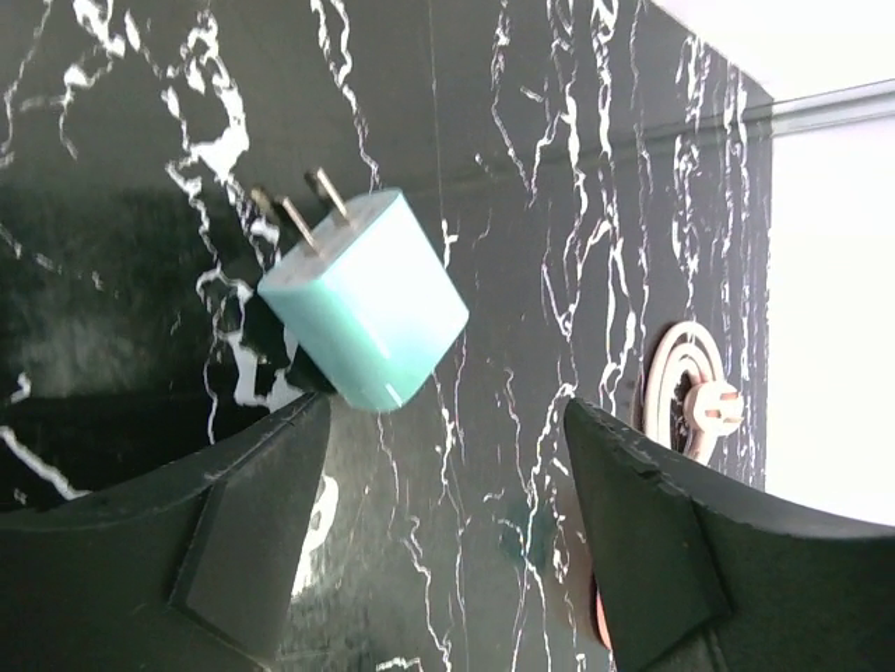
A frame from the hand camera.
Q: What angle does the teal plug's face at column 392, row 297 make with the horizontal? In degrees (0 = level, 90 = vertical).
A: 2 degrees
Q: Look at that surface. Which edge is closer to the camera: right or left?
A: The left edge
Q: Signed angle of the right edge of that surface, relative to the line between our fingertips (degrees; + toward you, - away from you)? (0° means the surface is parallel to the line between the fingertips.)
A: -46
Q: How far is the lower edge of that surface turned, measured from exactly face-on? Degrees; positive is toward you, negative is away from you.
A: -1
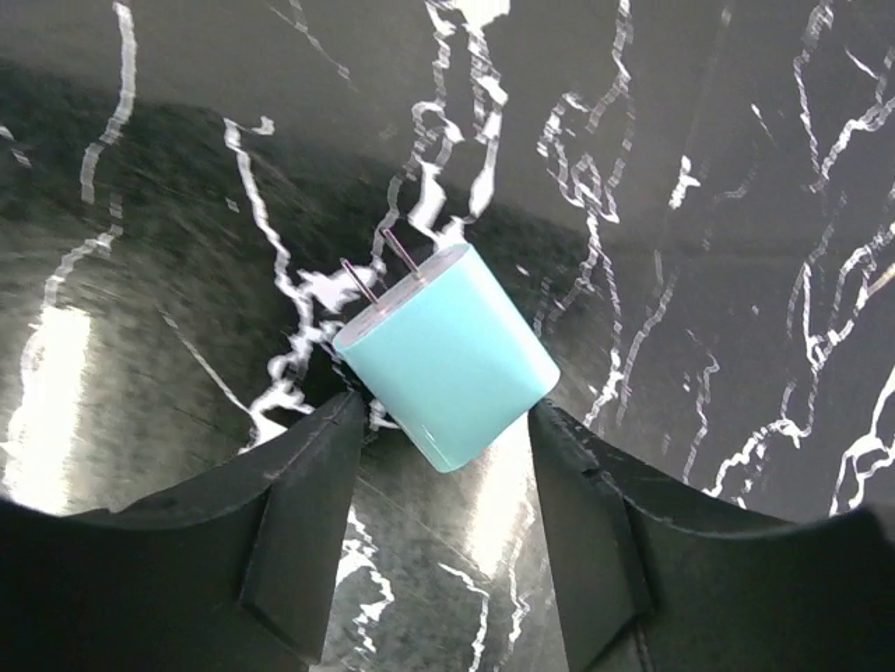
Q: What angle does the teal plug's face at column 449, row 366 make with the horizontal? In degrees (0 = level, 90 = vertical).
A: 11 degrees
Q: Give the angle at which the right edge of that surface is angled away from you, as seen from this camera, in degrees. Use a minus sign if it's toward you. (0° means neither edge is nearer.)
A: 9
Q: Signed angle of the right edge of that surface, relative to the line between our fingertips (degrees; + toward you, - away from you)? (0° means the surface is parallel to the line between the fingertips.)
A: -8
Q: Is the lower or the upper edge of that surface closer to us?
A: The upper edge
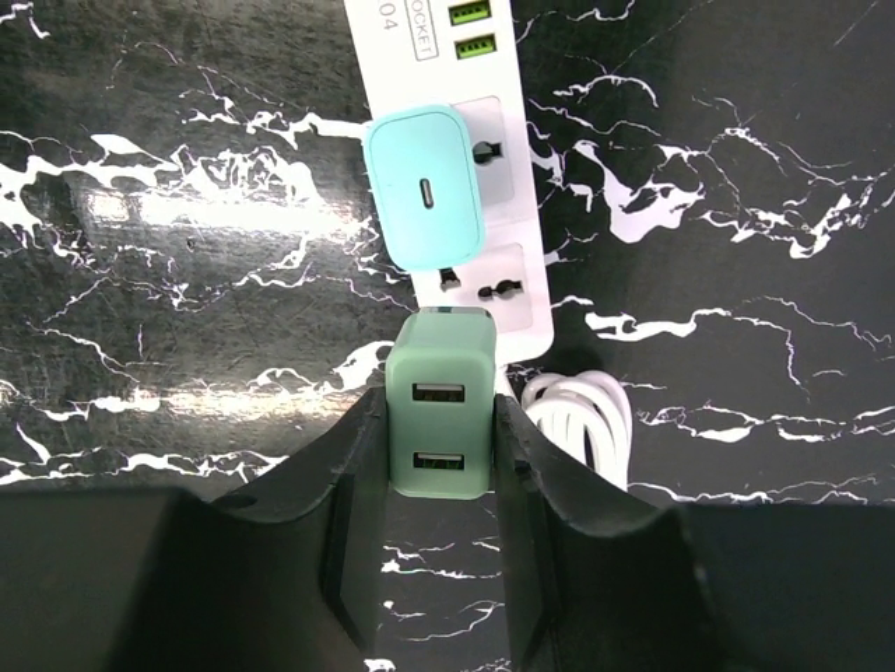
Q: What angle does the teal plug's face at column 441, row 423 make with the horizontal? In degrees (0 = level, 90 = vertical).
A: 16 degrees
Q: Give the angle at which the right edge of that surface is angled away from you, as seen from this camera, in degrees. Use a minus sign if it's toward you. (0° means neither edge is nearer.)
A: -9
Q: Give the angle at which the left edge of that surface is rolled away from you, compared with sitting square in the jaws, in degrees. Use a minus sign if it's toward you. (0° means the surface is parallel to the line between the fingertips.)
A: 7
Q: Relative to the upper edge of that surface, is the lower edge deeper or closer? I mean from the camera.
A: Deeper
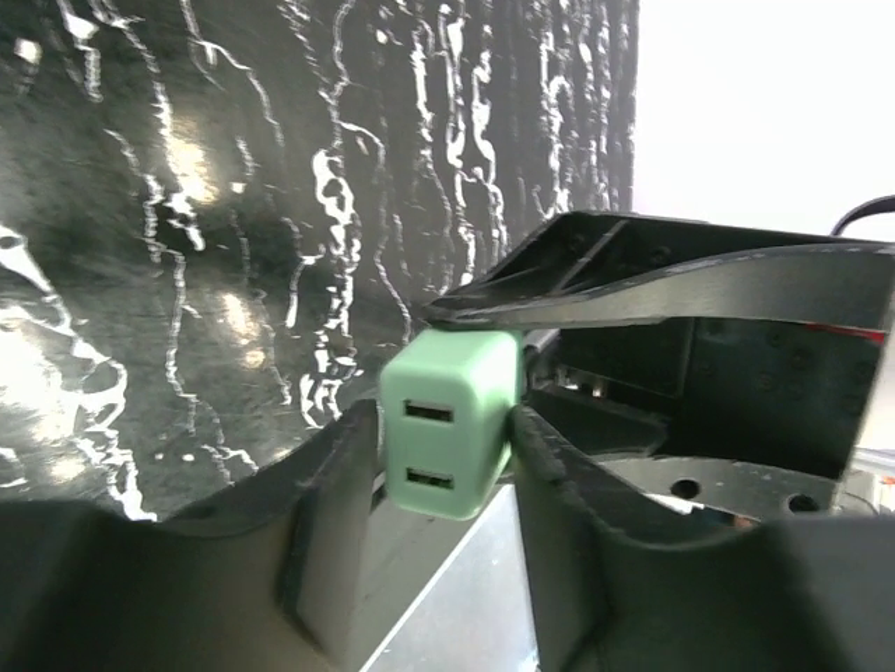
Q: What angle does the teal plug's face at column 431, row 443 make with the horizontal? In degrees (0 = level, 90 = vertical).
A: 75 degrees
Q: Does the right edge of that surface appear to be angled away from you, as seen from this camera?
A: No
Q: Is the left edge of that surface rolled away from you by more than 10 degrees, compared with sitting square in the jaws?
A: Yes
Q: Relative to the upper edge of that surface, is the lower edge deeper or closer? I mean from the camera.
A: Deeper
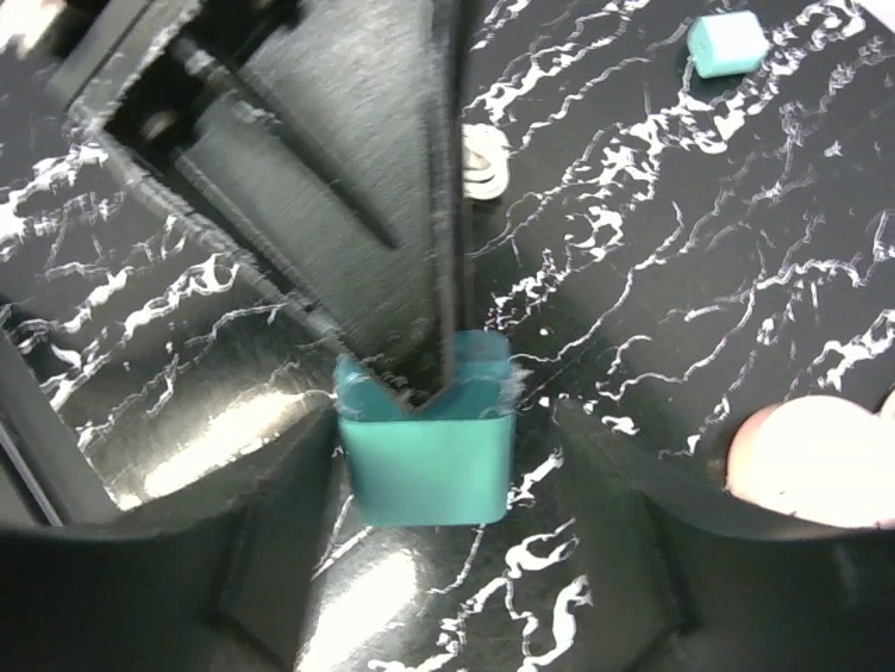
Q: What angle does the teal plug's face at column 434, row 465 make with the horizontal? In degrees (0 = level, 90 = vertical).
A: 40 degrees
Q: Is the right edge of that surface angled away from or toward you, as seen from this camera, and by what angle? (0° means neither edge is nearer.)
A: Toward me by 2 degrees
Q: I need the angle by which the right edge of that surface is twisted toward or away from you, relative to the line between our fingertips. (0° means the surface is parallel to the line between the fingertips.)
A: 0 degrees
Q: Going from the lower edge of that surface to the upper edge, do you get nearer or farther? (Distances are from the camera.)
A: Nearer
